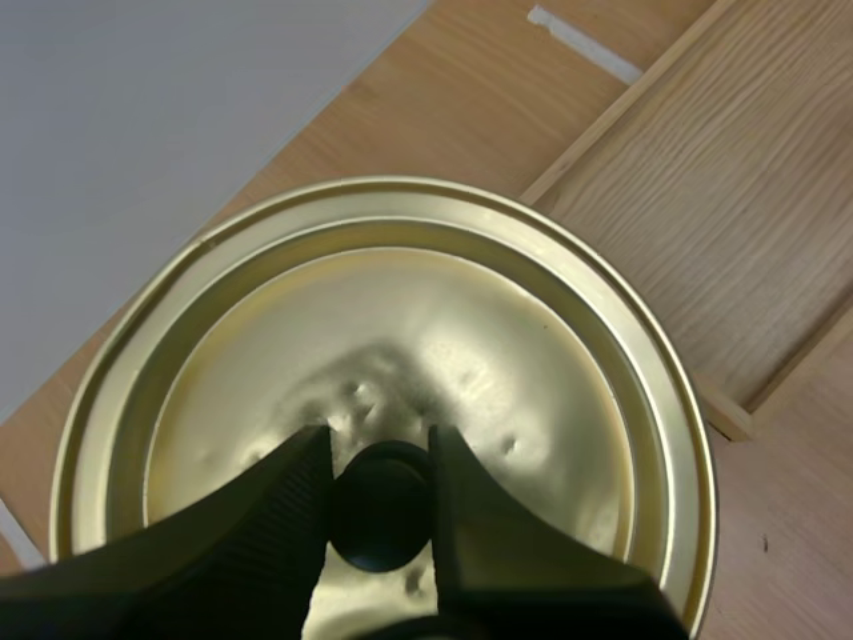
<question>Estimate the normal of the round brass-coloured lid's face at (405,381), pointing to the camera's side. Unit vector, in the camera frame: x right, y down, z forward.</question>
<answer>(-0.06, -0.07, -1.00)</answer>
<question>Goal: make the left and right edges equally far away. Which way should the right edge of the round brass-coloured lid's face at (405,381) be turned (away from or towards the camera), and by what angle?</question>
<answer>turn it 6 deg away from the camera</answer>
